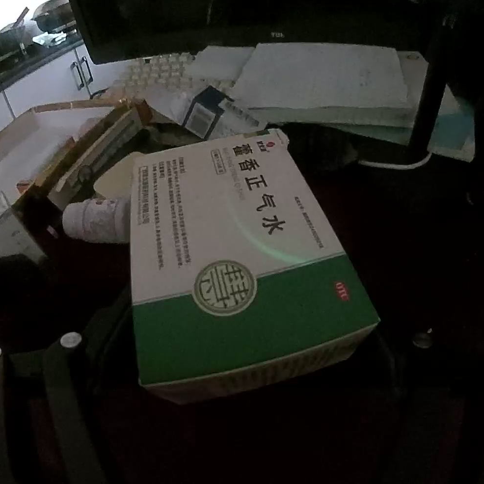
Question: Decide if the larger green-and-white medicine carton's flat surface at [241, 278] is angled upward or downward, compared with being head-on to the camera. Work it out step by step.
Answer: Normal (right, down, forward): x=-0.08, y=-0.58, z=-0.81
Result: Upward.

